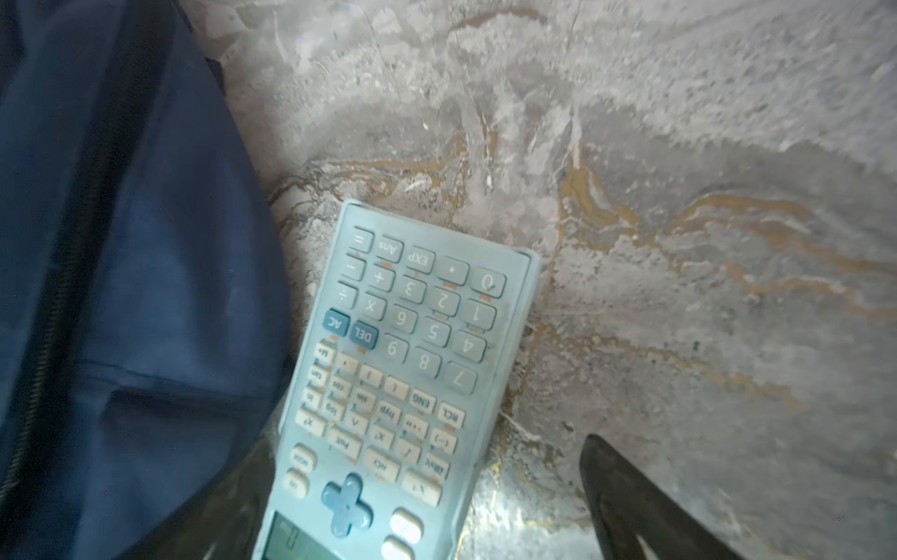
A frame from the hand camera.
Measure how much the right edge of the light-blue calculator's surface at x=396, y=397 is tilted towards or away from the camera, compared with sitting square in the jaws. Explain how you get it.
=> Normal (right, down, forward): [-0.25, -0.07, -0.97]
Line between the fingertips: [1.00, 0.00, 0.08]
Result: 19 degrees towards
